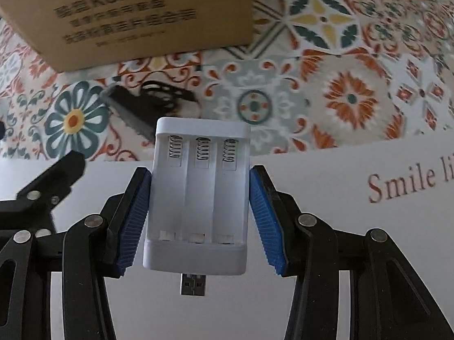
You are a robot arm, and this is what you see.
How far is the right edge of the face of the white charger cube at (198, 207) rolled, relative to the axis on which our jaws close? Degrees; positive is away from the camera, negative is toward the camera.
0
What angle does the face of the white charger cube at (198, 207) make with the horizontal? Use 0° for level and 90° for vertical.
11 deg.
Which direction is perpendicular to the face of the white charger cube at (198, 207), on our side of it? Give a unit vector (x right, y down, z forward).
[0.11, -0.18, -0.98]
